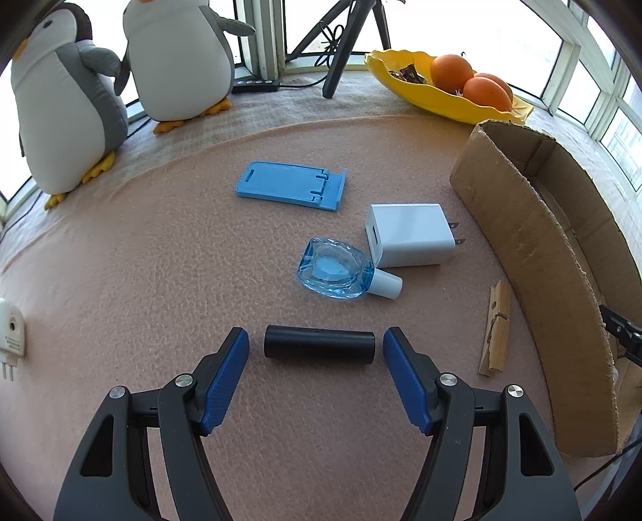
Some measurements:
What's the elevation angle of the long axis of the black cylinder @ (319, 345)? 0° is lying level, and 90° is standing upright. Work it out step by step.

Ends: right (375, 347); left (264, 340)
Axis, left to right (right, down, forward): [1.00, 0.07, 0.02]
Up: [0.02, -0.48, -0.88]
Result: 2 deg

